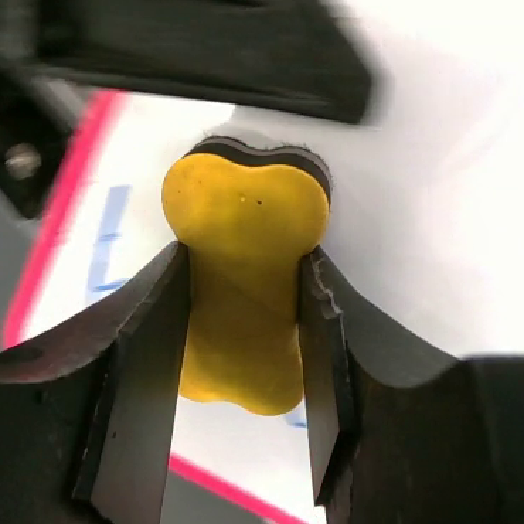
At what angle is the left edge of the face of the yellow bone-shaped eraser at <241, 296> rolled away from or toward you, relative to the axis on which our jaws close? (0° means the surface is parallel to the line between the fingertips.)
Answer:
4° away
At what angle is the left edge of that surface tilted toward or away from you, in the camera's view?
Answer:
8° away
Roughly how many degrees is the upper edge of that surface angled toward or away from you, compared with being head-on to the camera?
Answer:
27° toward
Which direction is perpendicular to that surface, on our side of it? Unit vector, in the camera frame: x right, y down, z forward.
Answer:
x=-0.09, y=0.40, z=-0.91
